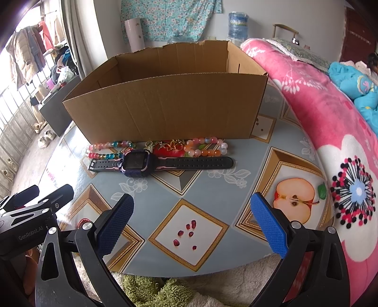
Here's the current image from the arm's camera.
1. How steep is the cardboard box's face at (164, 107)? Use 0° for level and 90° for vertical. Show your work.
Normal (right, down, forward): x=-0.04, y=0.82, z=-0.58
Up: x=-0.09, y=-0.59, z=-0.80
Result: 89°.
